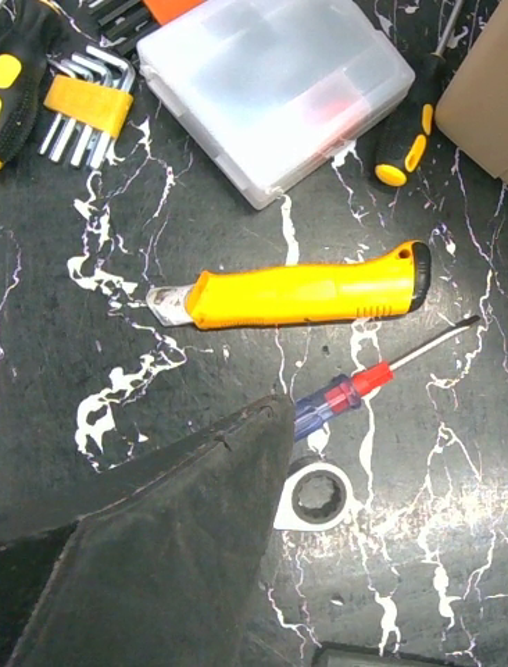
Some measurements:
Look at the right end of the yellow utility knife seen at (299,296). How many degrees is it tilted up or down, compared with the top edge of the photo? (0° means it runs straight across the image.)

6° up.

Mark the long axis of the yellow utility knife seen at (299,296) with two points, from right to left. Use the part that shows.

(434,282) and (148,312)

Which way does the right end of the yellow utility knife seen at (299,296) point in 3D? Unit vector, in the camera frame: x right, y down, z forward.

x=0.99, y=-0.13, z=-0.06

